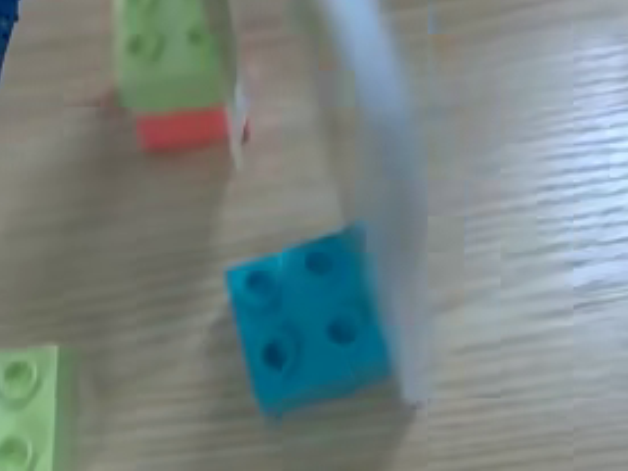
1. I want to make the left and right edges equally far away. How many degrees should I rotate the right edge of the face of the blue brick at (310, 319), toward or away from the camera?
Turn it away from the camera by 6 deg.
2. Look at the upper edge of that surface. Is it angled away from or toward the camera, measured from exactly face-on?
Away.
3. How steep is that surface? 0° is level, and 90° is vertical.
6 deg.
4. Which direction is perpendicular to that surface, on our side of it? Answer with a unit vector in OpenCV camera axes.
[-0.10, -0.27, -0.96]
